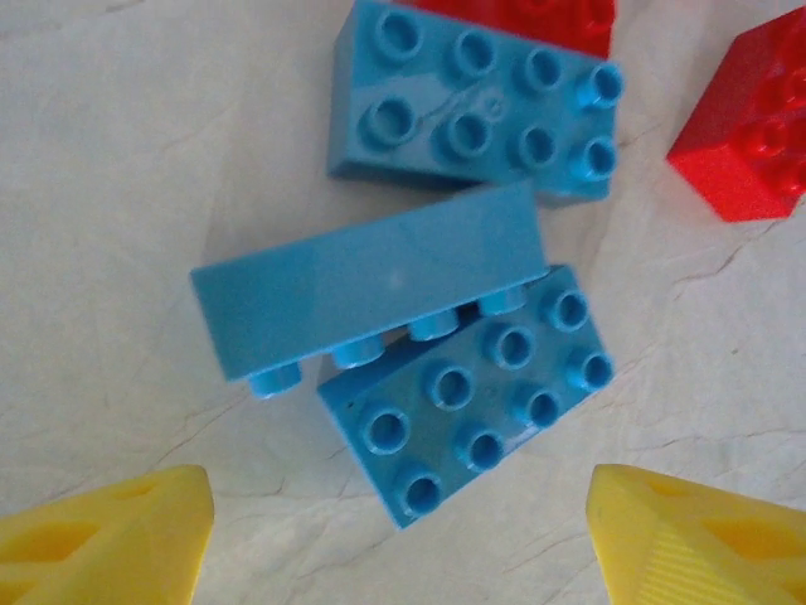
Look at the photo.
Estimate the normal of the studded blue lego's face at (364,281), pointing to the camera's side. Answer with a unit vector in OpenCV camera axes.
[0.33, 0.06, -0.94]

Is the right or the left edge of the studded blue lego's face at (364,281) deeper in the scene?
the right edge

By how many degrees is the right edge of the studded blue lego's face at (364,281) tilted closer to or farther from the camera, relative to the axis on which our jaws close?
farther from the camera by 19°

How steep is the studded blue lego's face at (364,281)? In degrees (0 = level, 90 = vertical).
0°

